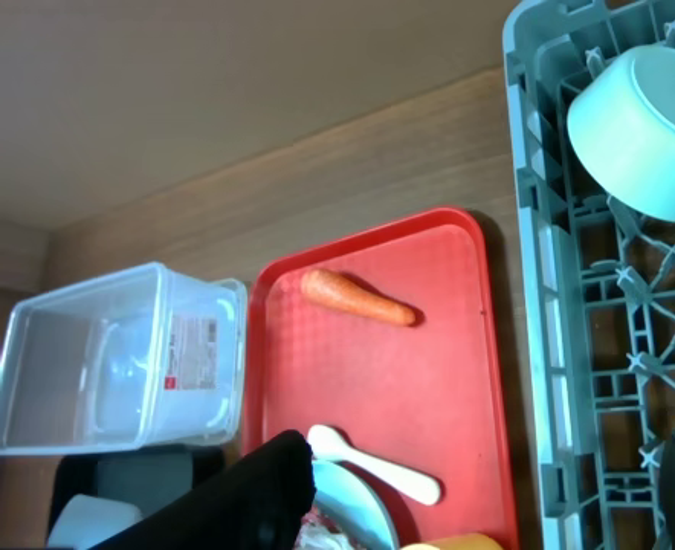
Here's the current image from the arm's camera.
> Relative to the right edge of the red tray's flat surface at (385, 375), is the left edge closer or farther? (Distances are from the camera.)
farther
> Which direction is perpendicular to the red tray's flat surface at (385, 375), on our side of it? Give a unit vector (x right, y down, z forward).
(-0.67, -0.21, -0.71)
